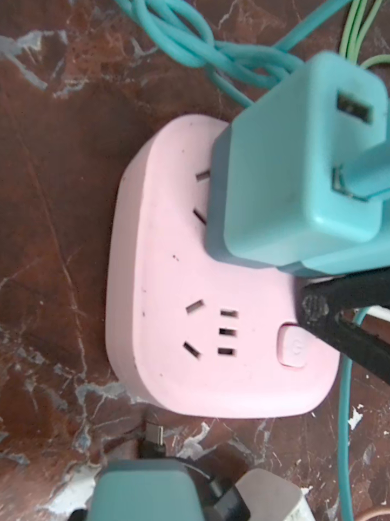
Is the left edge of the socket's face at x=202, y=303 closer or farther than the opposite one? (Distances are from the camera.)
Closer.

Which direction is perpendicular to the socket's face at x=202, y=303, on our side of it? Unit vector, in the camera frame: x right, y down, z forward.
(0.53, -0.16, -0.83)

